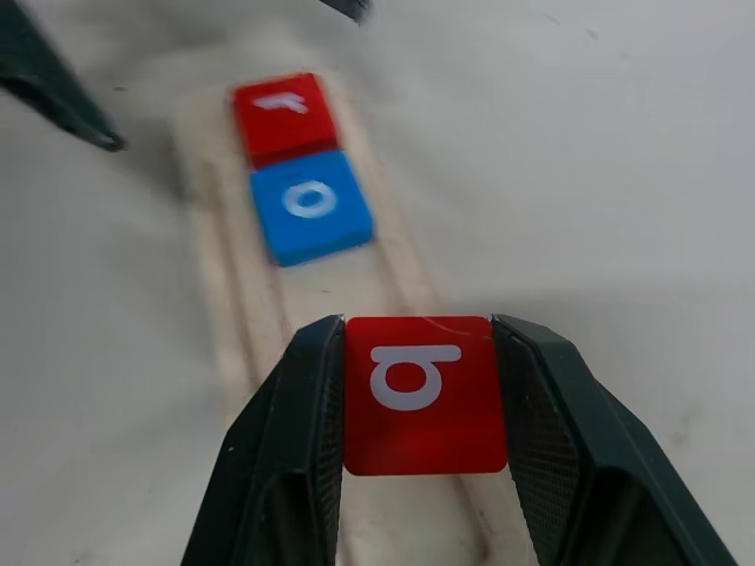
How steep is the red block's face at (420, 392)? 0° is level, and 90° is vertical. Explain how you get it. Normal (right, down, forward): x=0.02, y=-0.35, z=-0.93
Up: x=0.04, y=-0.43, z=-0.90
Result: 5°
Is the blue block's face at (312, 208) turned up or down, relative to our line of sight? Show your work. Normal (right, down, forward): x=0.04, y=-0.44, z=-0.90
Result: Up
